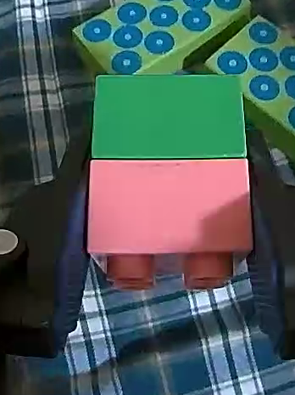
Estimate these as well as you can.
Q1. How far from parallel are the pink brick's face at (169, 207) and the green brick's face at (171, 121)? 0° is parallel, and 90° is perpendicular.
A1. 4°

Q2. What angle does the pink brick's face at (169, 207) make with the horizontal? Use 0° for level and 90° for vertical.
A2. 8°

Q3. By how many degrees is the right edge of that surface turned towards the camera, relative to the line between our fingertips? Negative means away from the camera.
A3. 1

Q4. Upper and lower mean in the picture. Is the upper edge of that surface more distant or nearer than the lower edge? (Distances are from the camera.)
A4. more distant

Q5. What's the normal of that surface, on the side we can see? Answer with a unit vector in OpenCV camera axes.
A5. (-0.03, -0.20, -0.98)

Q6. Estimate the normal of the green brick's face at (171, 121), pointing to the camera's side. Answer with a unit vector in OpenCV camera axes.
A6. (-0.01, -0.27, -0.96)

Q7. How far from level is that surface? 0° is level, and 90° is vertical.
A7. 4°

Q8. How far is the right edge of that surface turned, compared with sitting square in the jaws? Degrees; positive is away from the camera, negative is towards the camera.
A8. 0

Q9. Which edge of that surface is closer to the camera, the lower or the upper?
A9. the lower edge

